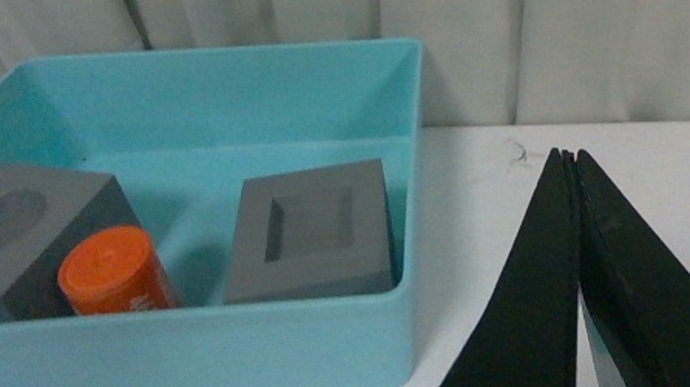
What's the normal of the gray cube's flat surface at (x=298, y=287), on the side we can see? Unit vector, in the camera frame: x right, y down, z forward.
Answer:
[-0.14, -0.70, -0.70]
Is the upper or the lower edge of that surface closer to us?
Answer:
lower
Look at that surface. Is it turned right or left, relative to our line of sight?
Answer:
left
